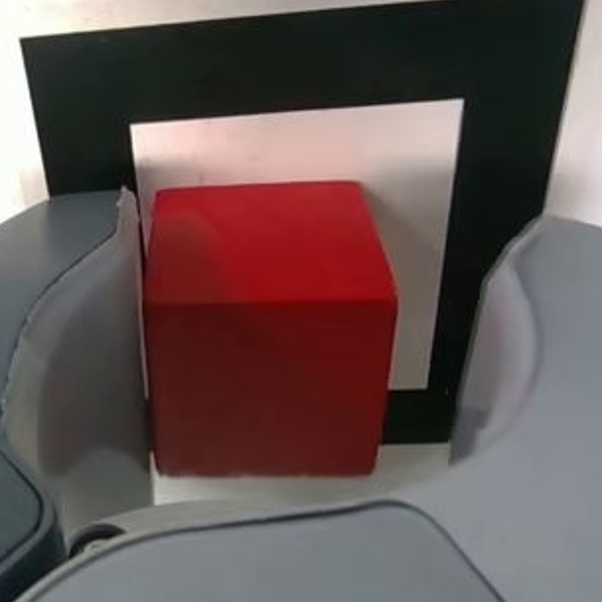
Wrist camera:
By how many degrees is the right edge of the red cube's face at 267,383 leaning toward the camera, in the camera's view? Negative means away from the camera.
-5
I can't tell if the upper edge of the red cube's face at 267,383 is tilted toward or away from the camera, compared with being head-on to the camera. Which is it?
Toward the camera
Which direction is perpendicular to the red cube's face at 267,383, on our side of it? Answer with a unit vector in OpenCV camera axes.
[0.12, 0.49, -0.87]
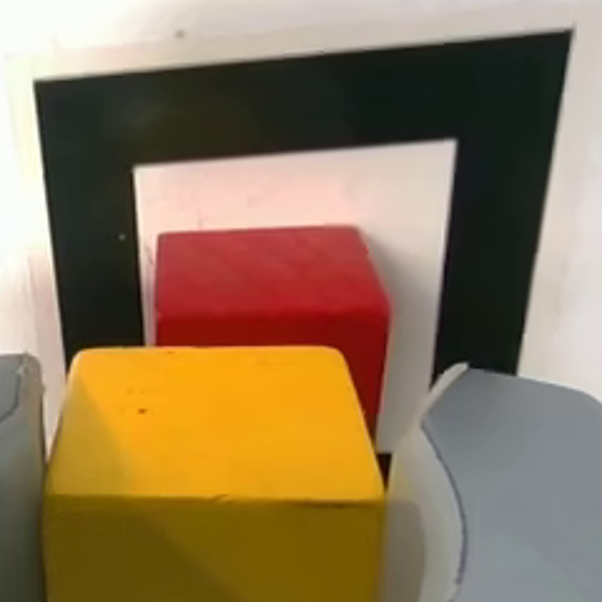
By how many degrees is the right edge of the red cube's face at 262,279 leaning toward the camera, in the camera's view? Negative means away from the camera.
-4
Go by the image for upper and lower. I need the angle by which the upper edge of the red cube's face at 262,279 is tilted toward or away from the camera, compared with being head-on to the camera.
Away from the camera by 66 degrees
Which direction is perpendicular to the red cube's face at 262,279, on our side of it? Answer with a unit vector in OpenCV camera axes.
[0.05, -0.91, -0.42]
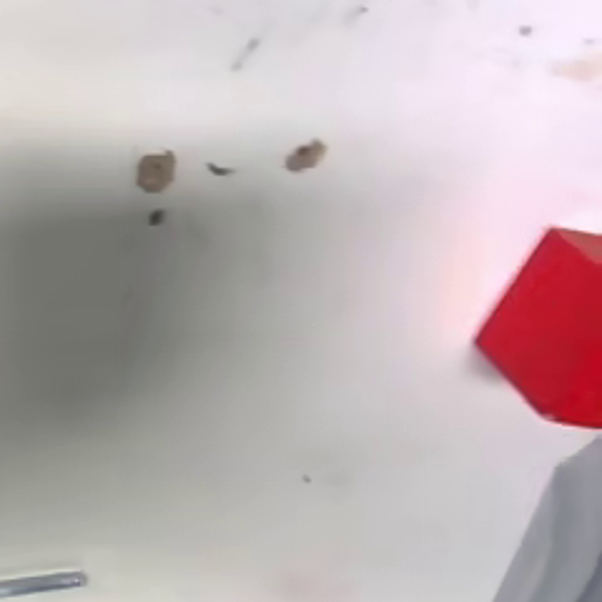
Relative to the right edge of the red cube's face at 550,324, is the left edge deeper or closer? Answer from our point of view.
Deeper
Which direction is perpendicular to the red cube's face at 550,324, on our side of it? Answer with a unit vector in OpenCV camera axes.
[-0.87, -0.19, -0.46]
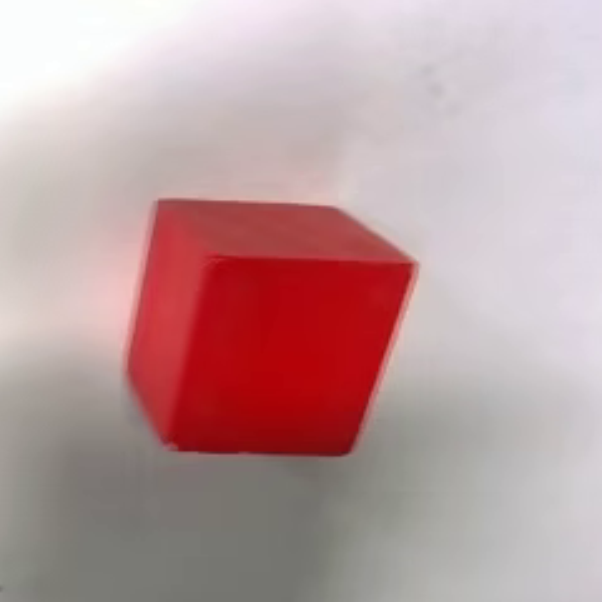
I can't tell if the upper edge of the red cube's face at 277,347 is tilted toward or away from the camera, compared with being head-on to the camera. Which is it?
Toward the camera
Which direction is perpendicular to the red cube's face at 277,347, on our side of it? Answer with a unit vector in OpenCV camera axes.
[0.36, 0.34, -0.87]
